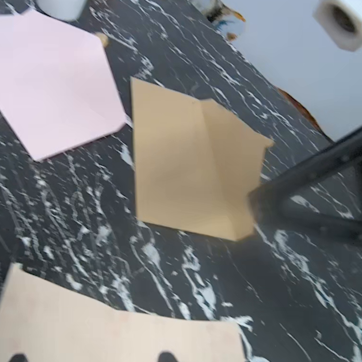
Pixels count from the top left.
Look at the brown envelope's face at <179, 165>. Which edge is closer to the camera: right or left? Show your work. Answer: Normal (right, down, forward): [0.48, -0.58, -0.65]
Result: left
